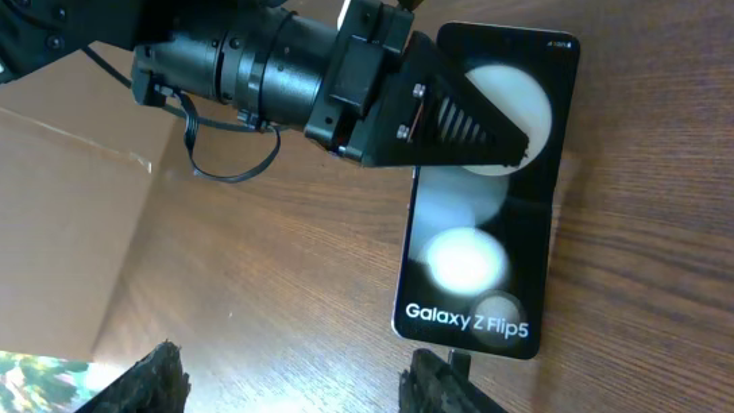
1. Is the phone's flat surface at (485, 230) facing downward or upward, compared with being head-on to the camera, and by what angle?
Up by 2°
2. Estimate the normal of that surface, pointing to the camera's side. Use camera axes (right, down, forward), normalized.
x=-0.10, y=-0.08, z=-0.99
